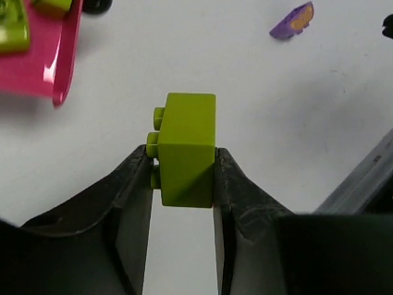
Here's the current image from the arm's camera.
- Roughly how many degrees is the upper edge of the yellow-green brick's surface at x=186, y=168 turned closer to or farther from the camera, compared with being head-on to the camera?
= closer by 41°
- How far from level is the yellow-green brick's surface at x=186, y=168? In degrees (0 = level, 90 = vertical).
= 49°
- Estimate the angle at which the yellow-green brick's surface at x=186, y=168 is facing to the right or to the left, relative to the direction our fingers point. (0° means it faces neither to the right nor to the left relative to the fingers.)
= left by 2°
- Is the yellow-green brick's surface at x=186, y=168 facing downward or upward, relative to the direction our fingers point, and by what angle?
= up by 18°
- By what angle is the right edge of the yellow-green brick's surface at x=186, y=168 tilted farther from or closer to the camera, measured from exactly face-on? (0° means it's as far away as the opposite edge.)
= closer by 5°
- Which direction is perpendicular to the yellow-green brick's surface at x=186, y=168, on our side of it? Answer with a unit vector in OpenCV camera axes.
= [-0.05, 0.61, -0.79]
